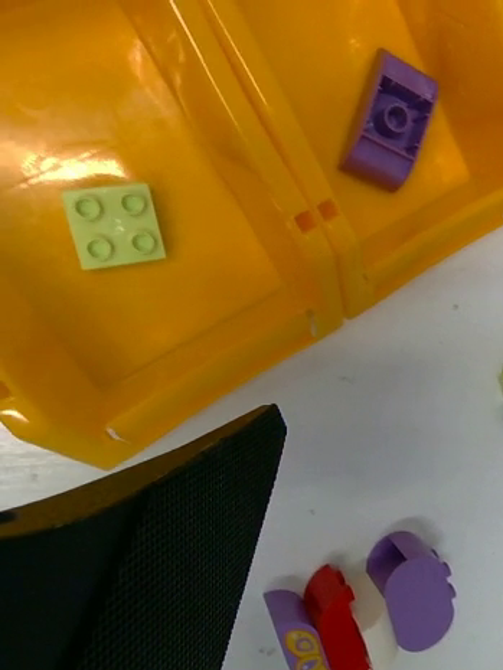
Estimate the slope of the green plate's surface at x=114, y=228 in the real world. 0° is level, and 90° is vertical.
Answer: 5°
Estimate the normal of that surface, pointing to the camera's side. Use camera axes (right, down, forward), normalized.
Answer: (0.11, 0.23, -0.97)
